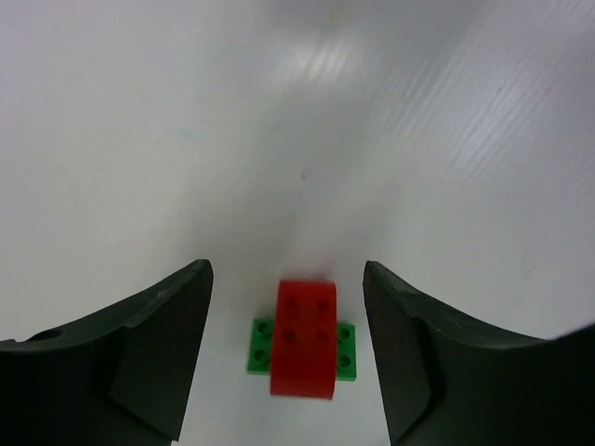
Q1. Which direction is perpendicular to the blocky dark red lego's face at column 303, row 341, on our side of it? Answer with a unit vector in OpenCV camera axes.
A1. (0.05, -0.42, -0.91)

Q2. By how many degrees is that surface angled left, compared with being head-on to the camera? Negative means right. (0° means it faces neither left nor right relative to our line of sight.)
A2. -4

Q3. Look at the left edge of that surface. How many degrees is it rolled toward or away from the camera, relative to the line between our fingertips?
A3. 4° toward the camera

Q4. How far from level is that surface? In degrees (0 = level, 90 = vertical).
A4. 43°

